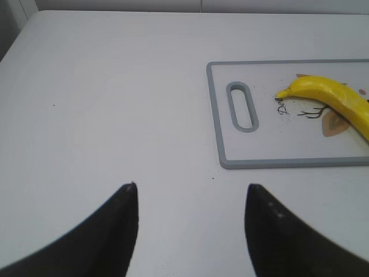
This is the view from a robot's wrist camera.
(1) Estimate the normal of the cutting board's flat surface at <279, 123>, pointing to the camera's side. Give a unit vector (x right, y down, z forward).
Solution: [0.01, -0.61, -0.79]
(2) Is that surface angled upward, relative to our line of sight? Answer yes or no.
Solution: yes
